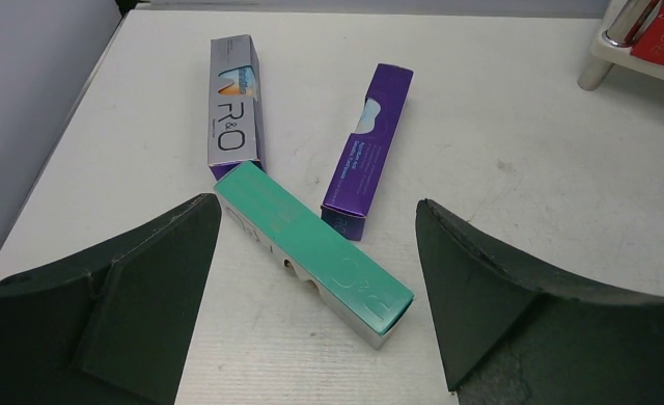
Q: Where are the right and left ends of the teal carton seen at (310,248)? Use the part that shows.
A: (397,325) and (227,174)
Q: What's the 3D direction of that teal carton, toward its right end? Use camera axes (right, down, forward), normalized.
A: [0.73, 0.58, -0.35]
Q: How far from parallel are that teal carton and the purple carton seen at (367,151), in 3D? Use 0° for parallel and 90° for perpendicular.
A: 66 degrees.
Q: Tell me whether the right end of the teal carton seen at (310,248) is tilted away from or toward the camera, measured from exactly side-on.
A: Toward the camera.
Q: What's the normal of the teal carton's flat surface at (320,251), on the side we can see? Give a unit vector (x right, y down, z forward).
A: [-0.03, -0.48, -0.88]
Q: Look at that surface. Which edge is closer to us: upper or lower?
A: The lower edge.
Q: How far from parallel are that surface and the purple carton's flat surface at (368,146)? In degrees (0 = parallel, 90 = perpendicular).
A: 2 degrees.
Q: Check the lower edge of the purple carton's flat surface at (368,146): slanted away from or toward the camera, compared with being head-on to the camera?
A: Toward the camera.
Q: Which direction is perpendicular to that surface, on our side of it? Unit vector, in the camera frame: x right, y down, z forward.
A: [0.01, -0.49, -0.87]
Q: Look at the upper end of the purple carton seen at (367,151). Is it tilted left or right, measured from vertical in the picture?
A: Right.
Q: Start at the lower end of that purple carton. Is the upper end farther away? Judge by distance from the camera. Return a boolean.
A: True
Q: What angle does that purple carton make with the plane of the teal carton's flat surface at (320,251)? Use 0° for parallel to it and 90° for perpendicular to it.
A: 1 degree.
